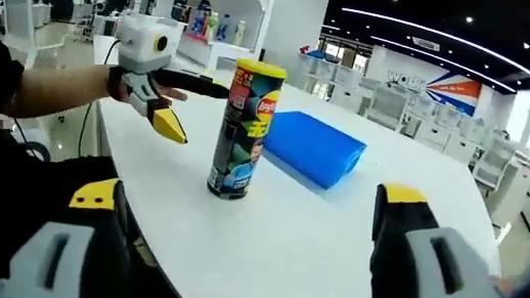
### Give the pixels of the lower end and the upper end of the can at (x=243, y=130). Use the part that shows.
(x=223, y=198) and (x=262, y=62)

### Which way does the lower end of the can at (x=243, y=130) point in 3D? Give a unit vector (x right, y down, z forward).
(-0.28, 0.84, 0.46)

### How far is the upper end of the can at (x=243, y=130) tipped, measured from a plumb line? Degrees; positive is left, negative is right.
0

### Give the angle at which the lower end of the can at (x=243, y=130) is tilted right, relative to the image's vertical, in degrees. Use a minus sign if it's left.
-16

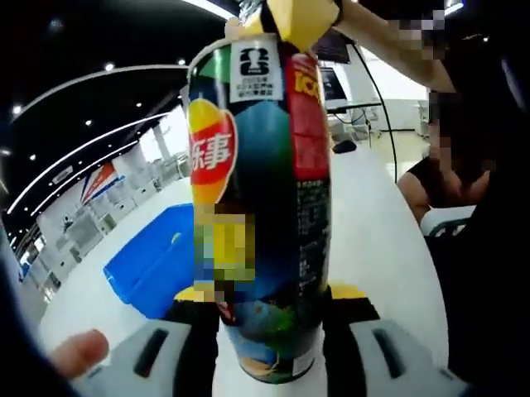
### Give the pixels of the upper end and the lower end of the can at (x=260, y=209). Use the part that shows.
(x=249, y=35) and (x=280, y=382)

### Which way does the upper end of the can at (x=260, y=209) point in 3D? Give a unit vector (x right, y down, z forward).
(-0.08, -0.99, -0.14)

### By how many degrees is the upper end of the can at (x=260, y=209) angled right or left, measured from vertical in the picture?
Left by 5°.

